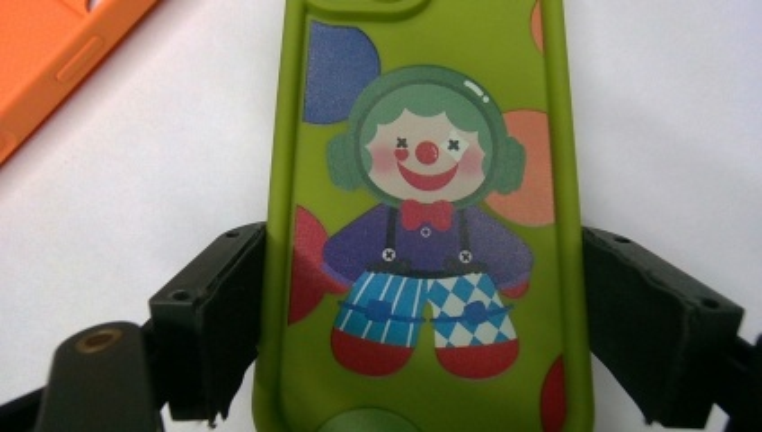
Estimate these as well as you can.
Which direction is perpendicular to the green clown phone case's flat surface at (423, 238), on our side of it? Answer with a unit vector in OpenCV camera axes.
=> [-0.01, -0.23, -0.97]
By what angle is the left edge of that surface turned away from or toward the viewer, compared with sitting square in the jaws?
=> 1° away
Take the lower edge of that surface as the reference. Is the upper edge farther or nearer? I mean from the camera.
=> farther
